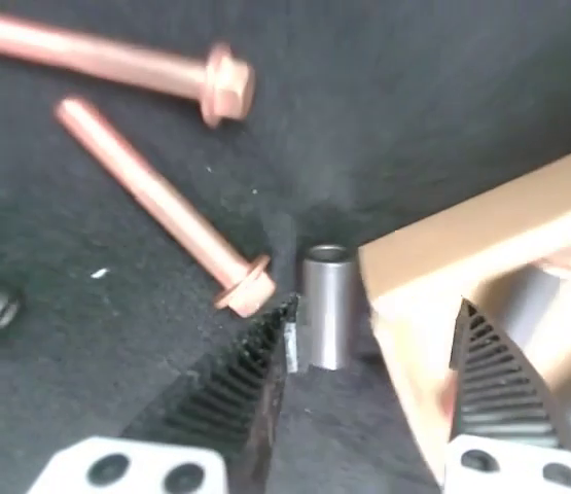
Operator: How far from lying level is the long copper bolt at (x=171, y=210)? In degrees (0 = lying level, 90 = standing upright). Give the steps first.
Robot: Ends: upper (x=63, y=100); lower (x=263, y=303)
Axis, lower to upper (right, down, forward): [-0.69, -0.72, -0.05]
Up: [-0.05, 0.36, -0.93]
Result: 10 degrees
